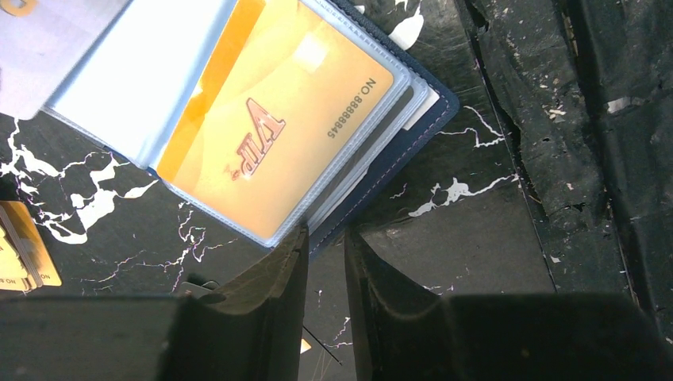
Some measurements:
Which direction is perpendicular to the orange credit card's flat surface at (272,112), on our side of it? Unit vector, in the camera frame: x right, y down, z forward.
[-0.07, 0.48, -0.88]
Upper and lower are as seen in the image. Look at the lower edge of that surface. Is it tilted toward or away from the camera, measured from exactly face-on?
away
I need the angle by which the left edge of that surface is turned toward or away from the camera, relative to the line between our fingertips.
away by 5 degrees
